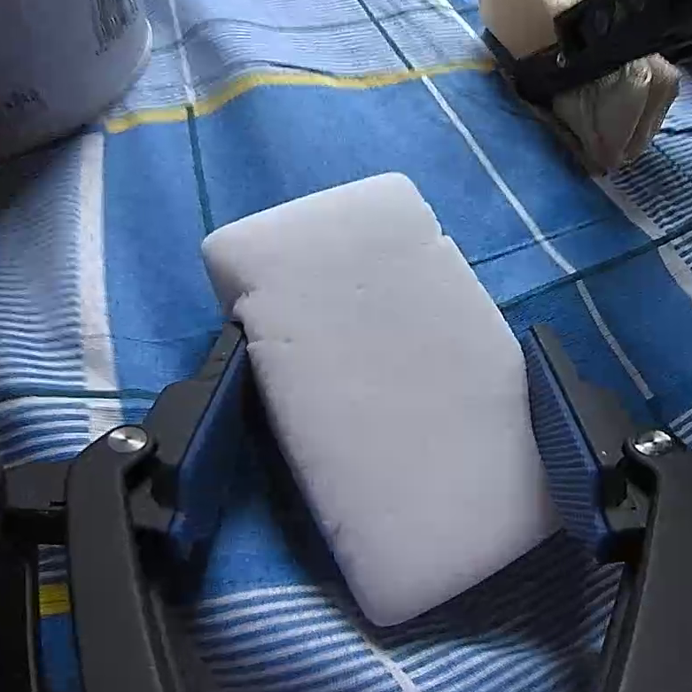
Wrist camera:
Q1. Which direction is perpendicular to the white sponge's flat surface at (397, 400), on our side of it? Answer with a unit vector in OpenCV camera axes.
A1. (0.02, -0.34, -0.94)

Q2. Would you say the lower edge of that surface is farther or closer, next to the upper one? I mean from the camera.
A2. closer

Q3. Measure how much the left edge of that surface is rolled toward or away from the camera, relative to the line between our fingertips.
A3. 4 degrees toward the camera

